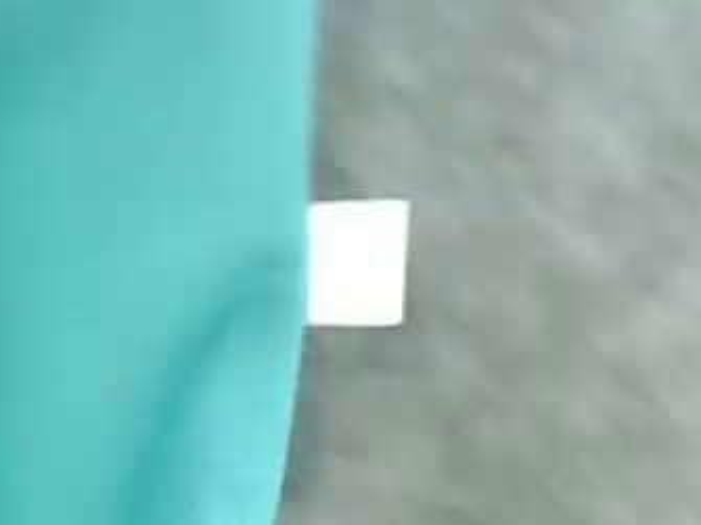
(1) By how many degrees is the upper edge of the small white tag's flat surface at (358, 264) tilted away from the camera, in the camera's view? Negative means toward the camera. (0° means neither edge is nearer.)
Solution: -5
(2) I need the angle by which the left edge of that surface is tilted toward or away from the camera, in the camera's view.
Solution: toward the camera by 18 degrees
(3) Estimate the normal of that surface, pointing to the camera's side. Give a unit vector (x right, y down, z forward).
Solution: [0.30, 0.08, -0.95]
